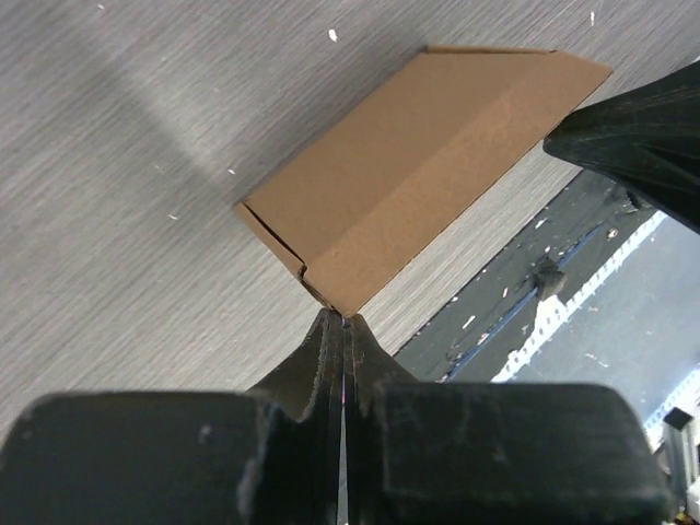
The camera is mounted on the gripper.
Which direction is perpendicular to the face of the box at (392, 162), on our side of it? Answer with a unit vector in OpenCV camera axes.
x=-0.48, y=-0.63, z=-0.61
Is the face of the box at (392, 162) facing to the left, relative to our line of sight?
Yes.
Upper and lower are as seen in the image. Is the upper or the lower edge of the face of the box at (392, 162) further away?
Upper.
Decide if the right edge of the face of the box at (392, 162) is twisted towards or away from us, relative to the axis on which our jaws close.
Towards.
